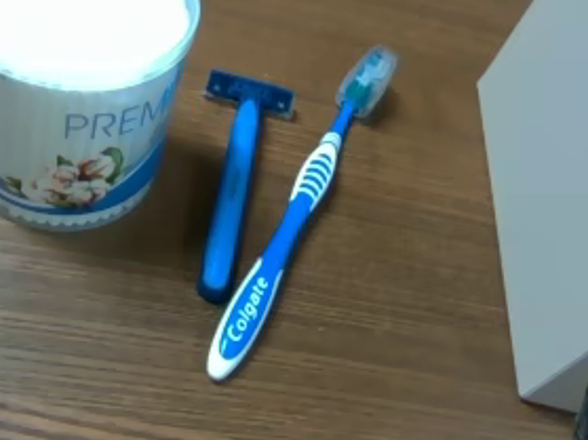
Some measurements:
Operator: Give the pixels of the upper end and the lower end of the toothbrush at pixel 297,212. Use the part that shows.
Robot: 381,46 and 212,379
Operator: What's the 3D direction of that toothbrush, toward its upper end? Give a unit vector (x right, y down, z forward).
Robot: (0.35, -0.69, 0.63)
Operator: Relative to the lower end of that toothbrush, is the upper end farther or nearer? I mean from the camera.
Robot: Farther
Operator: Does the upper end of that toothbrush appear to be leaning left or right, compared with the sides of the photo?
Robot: Right
